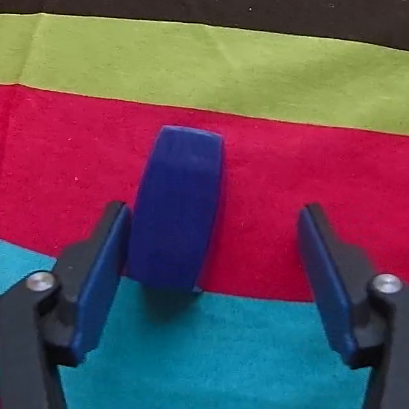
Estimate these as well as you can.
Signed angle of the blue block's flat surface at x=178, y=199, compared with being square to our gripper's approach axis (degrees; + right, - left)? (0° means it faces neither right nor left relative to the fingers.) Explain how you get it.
Normal (right, down, forward): x=-0.05, y=-0.18, z=-0.98
Fingers: x=0.03, y=-0.48, z=0.88
Result: -2
